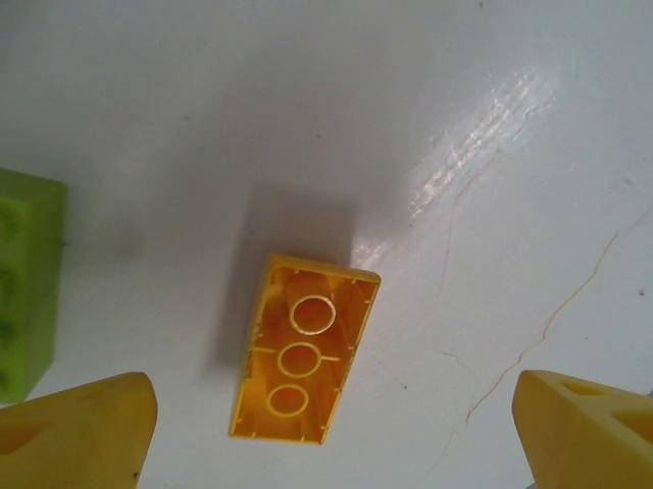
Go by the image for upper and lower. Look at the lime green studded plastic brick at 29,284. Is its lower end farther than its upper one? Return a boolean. true
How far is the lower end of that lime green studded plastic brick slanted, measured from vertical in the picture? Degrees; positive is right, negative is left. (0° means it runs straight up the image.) -3
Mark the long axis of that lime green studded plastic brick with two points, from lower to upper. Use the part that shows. 22,400 and 35,173
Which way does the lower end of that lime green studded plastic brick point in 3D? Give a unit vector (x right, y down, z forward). [-0.27, 0.92, 0.29]
